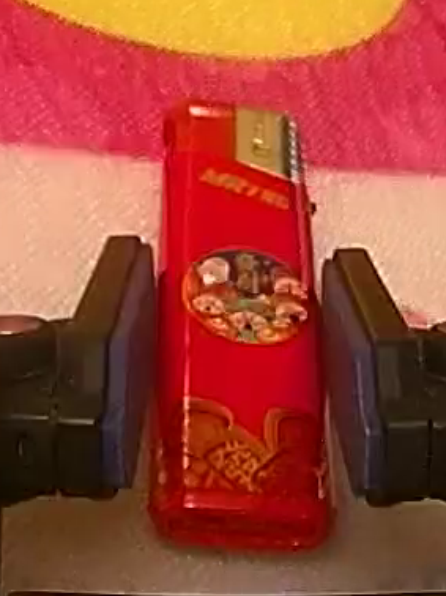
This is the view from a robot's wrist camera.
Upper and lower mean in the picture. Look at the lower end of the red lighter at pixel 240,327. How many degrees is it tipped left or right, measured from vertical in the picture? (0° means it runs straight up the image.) Right by 2 deg
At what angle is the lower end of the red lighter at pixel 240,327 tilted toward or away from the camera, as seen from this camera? Toward by 37 deg
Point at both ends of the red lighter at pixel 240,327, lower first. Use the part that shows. 248,551 and 232,101
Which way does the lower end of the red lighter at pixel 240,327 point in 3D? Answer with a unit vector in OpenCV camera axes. (0.02, 0.80, -0.60)
